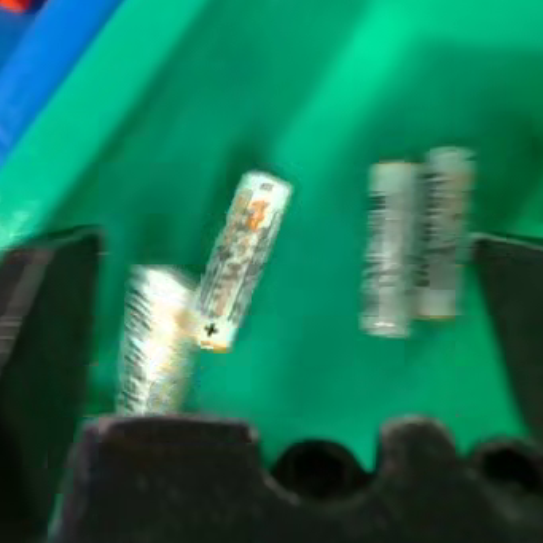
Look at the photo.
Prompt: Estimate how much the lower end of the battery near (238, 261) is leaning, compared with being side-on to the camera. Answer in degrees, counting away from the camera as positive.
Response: -2

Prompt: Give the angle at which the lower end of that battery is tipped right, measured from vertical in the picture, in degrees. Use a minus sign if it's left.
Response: -20

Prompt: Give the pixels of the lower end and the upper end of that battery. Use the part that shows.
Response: (206, 349) and (269, 174)

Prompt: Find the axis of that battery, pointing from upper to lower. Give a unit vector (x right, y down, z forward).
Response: [-0.34, 0.94, -0.04]

